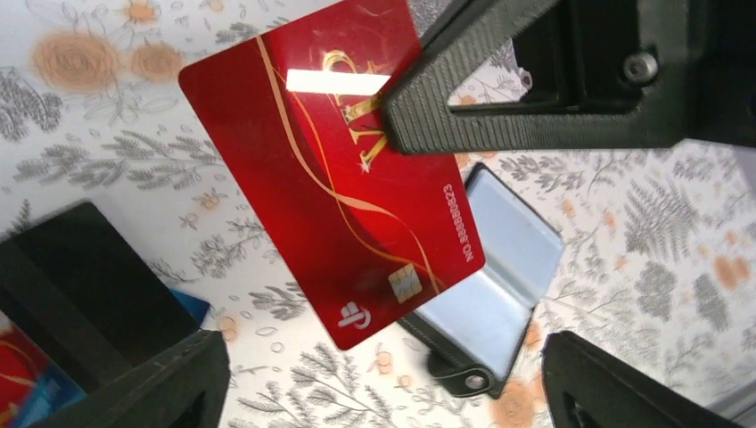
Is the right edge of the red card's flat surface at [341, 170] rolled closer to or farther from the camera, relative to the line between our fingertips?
Farther.
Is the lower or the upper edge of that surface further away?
Lower.
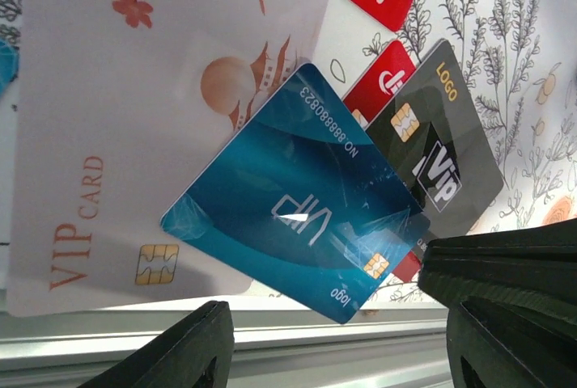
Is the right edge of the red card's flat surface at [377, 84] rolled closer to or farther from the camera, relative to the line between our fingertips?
Farther.
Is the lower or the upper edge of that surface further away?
Lower.
